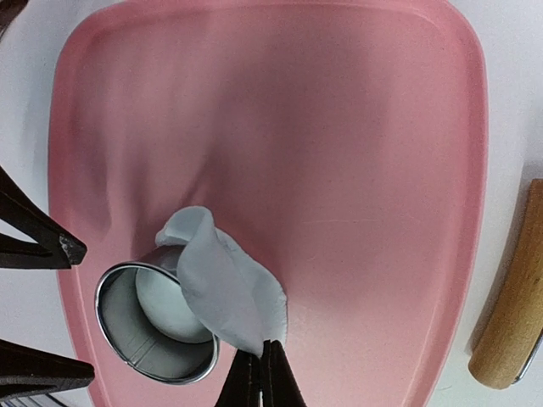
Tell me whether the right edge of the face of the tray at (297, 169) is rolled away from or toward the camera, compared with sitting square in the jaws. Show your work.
Normal (right, down, forward): x=-0.15, y=0.13, z=-0.98
Line between the fingertips: x=1.00, y=-0.01, z=0.02
Result: Toward the camera.
